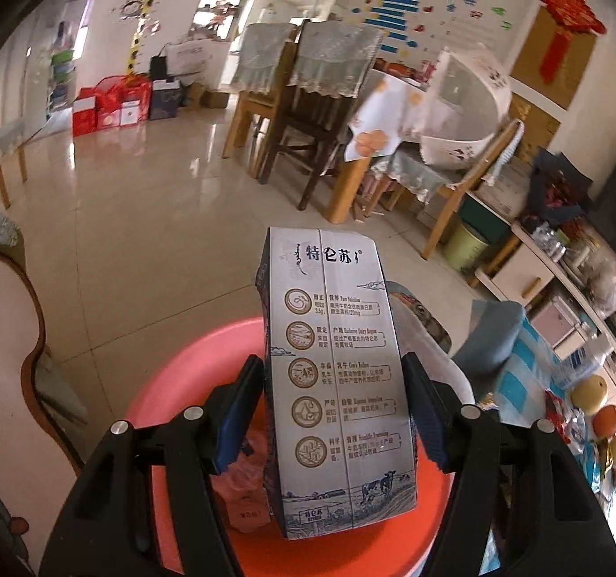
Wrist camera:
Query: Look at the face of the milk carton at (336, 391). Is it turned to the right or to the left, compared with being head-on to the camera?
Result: Right.
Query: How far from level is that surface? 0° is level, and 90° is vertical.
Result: 14 degrees.
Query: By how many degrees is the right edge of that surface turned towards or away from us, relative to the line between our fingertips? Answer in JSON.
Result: {"direction": "away", "degrees": 16}
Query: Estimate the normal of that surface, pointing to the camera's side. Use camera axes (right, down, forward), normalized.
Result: x=0.22, y=-0.47, z=-0.86
